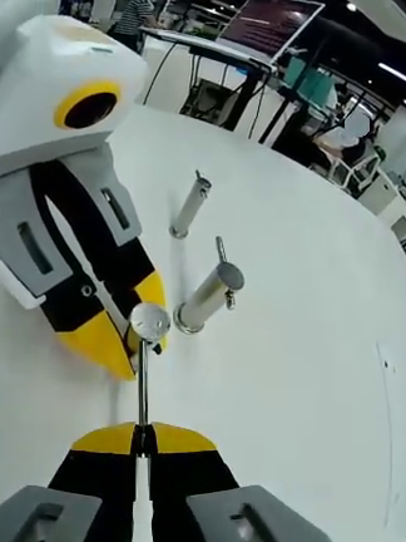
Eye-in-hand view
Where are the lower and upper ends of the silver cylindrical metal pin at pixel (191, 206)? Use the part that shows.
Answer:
(174, 237) and (207, 176)
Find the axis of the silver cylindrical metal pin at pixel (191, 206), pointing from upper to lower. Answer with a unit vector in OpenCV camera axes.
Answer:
(-0.44, 0.54, 0.72)
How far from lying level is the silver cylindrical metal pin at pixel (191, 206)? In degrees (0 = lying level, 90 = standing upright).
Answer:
89 degrees.
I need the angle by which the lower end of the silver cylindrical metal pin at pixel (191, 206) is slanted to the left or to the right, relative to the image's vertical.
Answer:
29 degrees to the left.
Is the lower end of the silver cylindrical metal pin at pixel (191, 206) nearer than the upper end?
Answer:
No.
